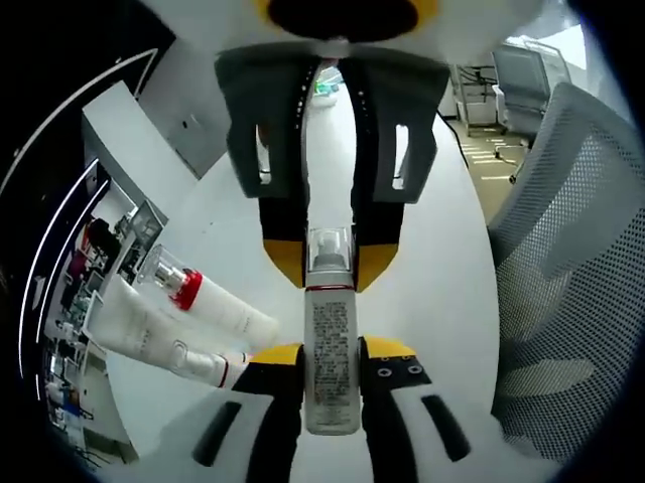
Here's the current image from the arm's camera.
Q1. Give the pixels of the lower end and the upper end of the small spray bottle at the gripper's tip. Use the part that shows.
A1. (332,434) and (327,229)

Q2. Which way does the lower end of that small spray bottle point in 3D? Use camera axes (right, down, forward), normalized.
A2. (0.00, 0.82, -0.58)

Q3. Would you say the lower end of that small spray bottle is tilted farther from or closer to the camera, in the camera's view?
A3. closer to the camera

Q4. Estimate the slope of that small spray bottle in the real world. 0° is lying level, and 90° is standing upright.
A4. 5 deg

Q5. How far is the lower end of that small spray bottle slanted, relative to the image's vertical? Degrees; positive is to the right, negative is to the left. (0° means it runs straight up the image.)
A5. 1

